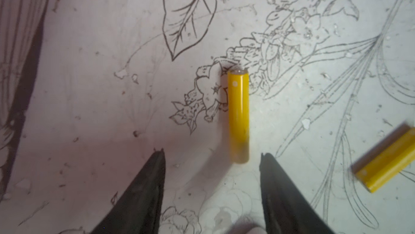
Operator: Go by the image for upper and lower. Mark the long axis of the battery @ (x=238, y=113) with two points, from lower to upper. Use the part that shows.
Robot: (x=239, y=163) and (x=237, y=69)
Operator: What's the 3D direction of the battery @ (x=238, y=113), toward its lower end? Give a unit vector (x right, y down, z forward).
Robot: x=0.05, y=0.88, z=0.46
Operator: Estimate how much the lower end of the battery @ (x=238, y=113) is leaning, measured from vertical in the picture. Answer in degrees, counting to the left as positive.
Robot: -1
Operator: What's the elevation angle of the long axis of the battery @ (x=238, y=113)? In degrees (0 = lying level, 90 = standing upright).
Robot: 3 degrees
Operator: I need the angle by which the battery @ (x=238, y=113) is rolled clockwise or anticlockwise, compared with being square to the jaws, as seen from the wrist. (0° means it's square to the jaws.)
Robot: 3 degrees anticlockwise
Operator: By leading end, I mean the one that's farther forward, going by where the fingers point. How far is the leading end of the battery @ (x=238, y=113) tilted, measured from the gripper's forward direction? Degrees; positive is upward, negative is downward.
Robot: 74
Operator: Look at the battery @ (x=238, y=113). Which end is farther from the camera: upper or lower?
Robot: The lower end
